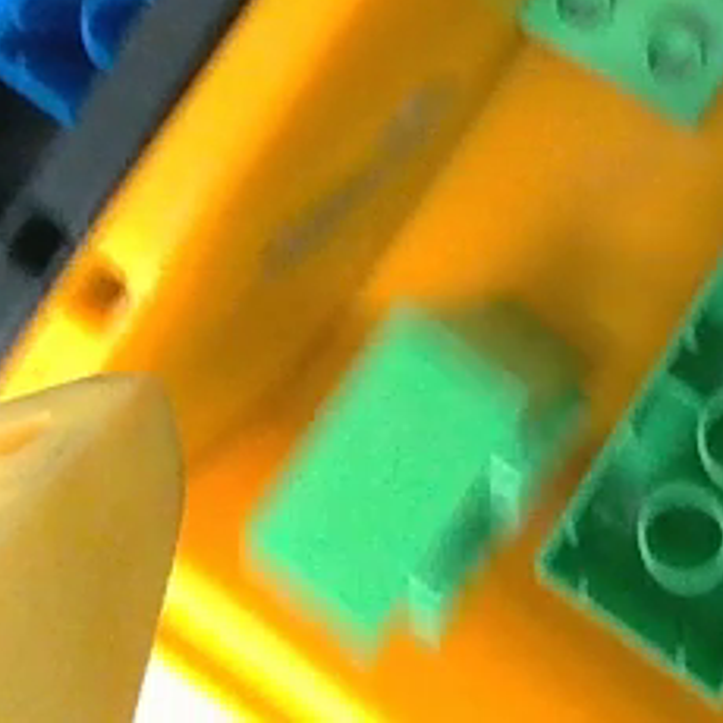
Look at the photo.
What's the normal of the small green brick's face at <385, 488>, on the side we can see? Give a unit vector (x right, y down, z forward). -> x=-0.27, y=0.13, z=-0.95
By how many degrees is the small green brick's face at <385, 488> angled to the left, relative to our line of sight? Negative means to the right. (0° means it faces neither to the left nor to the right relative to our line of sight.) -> 15
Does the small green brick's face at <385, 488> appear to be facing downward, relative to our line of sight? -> yes
